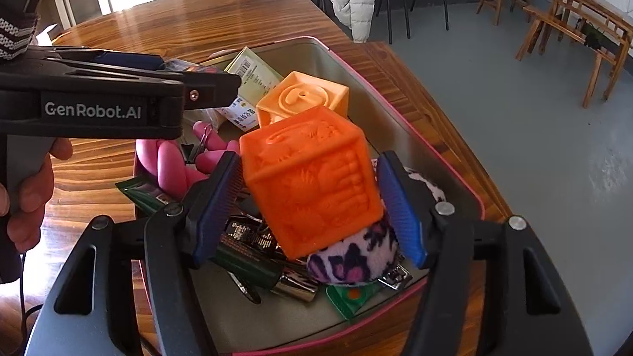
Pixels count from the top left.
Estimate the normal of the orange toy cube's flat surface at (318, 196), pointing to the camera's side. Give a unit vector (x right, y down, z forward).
x=0.22, y=0.35, z=-0.91
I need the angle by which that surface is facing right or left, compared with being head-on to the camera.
right by 15 degrees
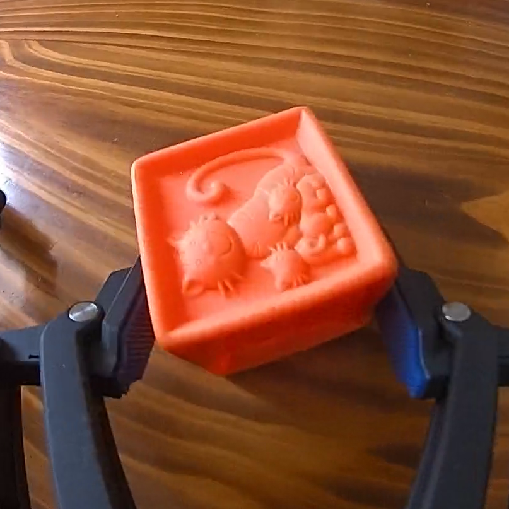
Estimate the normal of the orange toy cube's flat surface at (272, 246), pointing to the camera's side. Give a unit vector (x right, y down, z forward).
x=-0.10, y=-0.39, z=-0.92
